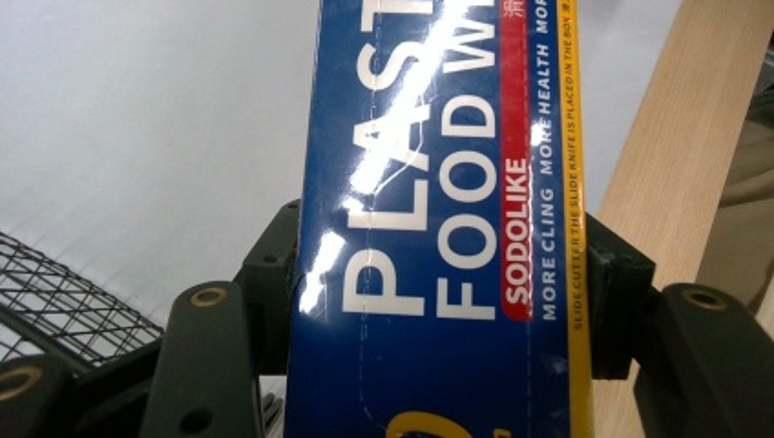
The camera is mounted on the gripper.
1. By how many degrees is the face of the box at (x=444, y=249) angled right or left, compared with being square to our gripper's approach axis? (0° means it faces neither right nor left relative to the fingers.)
left by 5 deg
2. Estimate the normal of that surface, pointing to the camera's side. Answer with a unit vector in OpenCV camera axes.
x=-0.07, y=-0.20, z=-0.98
